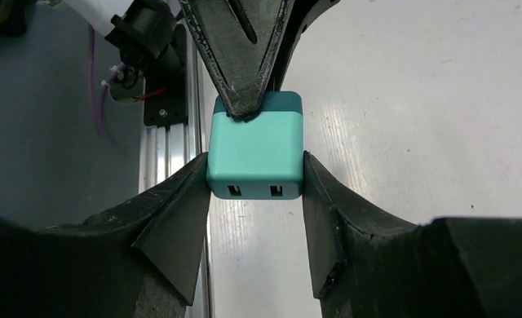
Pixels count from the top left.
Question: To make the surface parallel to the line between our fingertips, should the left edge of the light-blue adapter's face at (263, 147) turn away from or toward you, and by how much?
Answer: Turn it toward me by 4 degrees.

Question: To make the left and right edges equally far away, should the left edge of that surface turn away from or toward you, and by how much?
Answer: Turn it toward me by 6 degrees.

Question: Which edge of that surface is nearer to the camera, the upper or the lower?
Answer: Lower.

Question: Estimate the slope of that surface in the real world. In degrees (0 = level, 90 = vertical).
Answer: 6 degrees.

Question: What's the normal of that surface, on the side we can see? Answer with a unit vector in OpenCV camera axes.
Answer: [-0.09, -0.40, -0.91]

